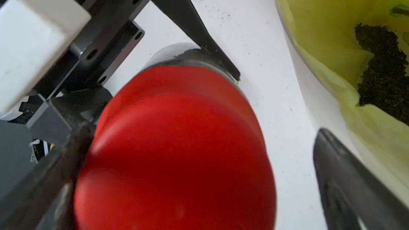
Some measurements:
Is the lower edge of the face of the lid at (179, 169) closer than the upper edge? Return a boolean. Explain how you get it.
Normal (right, down, forward): [0.07, 0.26, -0.96]
Result: false

